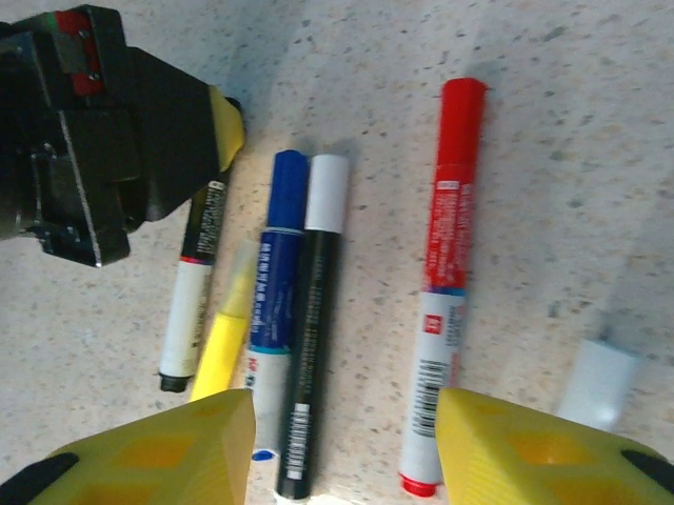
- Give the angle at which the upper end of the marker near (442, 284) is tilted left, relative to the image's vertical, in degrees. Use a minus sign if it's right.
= -7
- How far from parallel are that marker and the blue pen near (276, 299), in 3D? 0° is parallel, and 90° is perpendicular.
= 3°
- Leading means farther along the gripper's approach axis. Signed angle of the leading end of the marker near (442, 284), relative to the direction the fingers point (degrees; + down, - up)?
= -61
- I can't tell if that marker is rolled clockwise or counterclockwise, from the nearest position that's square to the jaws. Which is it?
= clockwise
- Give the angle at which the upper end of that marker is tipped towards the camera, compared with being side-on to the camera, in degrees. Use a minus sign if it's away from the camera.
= -1
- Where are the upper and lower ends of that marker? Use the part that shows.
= (466, 78) and (415, 495)
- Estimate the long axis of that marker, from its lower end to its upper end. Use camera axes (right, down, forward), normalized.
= (0.13, -0.99, 0.05)
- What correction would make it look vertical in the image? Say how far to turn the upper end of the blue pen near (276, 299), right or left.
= turn it 6° left
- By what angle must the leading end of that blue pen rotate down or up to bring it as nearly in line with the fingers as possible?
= turn it 59° down
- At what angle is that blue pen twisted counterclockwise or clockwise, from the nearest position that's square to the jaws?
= 7° clockwise
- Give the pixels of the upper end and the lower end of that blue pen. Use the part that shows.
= (292, 150) and (259, 459)
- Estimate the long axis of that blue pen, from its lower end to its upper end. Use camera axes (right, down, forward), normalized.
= (0.10, -0.99, 0.08)
